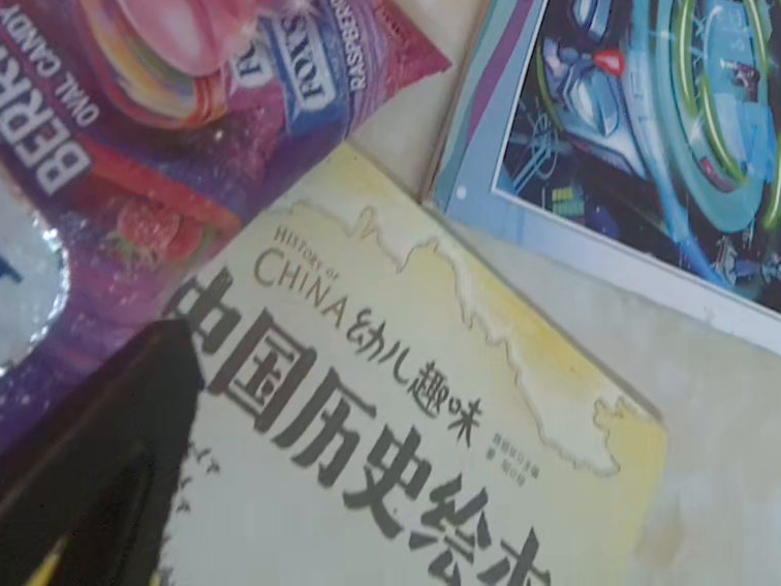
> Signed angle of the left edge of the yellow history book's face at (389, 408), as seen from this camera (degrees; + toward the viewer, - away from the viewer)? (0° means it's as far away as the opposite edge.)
16
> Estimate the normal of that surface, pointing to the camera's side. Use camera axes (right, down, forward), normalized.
x=0.26, y=0.05, z=-0.96
